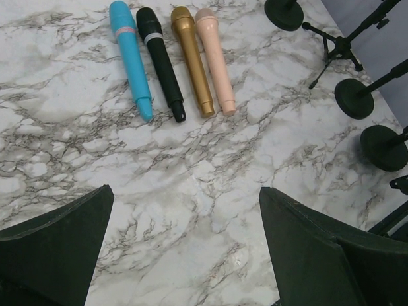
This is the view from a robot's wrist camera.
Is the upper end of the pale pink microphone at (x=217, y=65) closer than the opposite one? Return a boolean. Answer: False
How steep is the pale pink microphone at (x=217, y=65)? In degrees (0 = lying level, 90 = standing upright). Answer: 3 degrees.
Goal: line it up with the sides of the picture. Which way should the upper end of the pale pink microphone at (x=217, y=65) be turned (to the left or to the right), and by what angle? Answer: Turn it right by 15 degrees.
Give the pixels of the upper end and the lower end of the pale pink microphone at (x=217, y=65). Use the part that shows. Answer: (x=202, y=9) and (x=230, y=115)
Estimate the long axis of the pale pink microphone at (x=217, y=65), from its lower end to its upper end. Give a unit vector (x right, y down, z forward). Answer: [-0.23, -0.95, 0.20]
